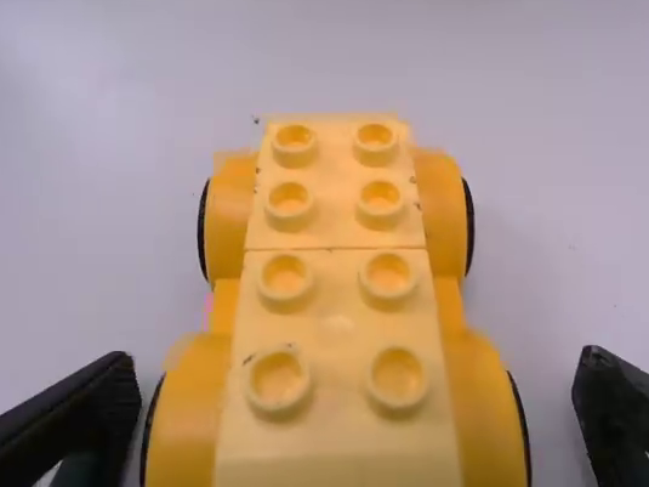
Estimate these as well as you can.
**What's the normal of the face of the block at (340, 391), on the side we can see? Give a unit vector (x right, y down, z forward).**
x=-0.05, y=-0.57, z=-0.82

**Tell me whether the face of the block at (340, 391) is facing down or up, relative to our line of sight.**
Up

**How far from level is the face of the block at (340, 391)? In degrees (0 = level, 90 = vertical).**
1 degree

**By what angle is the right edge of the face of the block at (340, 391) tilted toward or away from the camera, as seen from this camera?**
1 degree toward

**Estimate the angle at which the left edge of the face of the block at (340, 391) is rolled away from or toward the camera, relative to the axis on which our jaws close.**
1 degree toward

